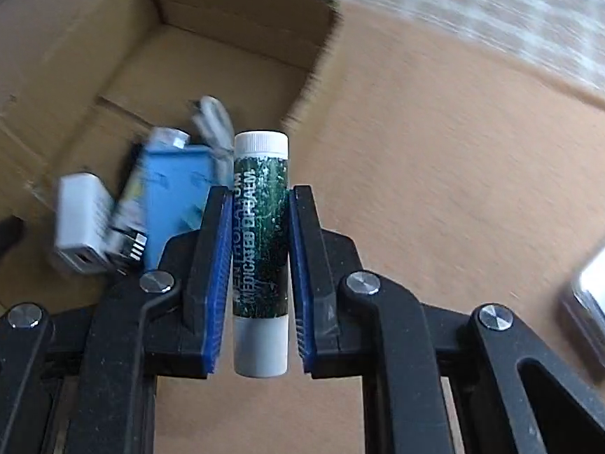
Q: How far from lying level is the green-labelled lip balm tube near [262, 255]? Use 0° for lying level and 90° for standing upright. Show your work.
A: Ends: lower [263, 377]; upper [261, 131]
Axis, upper to lower (right, down, forward): [0.02, 1.00, 0.09]
Up: [-0.09, -0.29, -0.95]
Result: 22°
